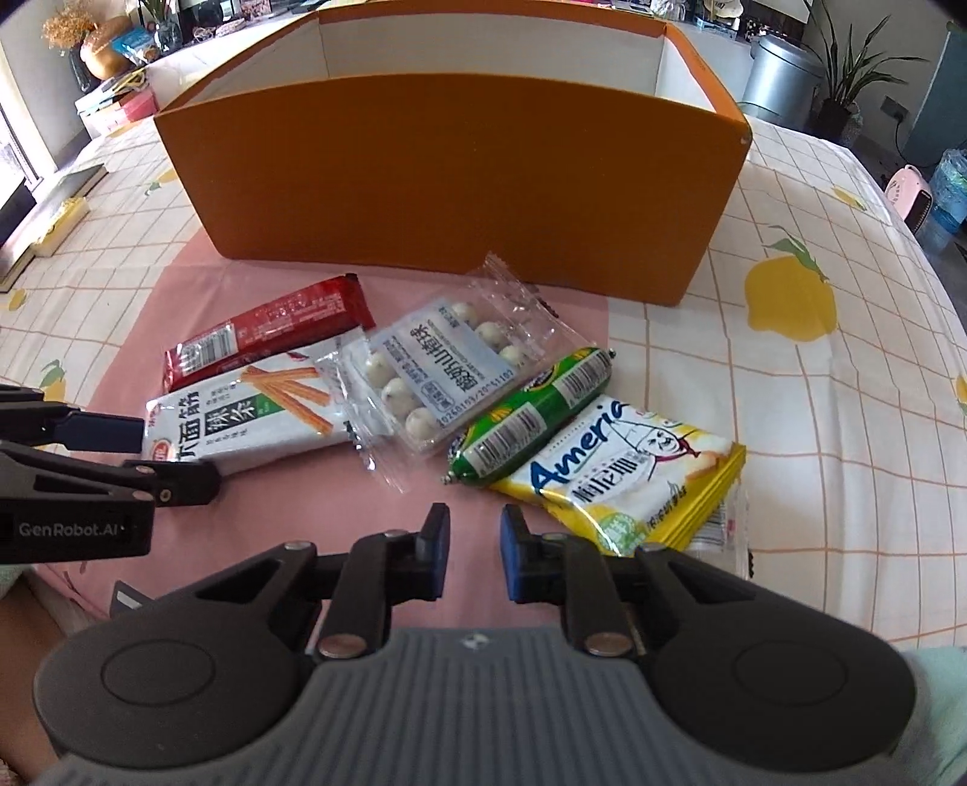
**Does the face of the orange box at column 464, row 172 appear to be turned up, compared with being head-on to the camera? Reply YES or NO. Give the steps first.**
Normal (right, down, forward): [-0.17, 0.85, -0.50]
Result: NO

